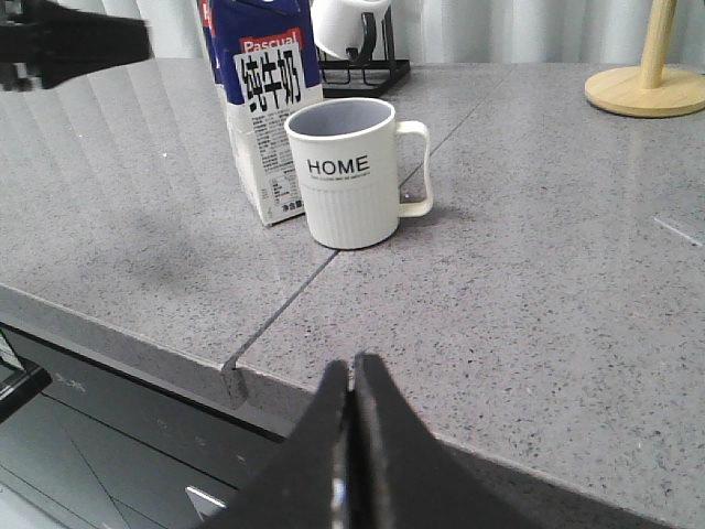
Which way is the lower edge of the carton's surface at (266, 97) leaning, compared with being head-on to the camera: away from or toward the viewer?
away

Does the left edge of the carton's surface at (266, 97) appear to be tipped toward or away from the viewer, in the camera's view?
toward

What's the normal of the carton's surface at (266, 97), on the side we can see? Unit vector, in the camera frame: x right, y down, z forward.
(0.44, 0.49, -0.75)

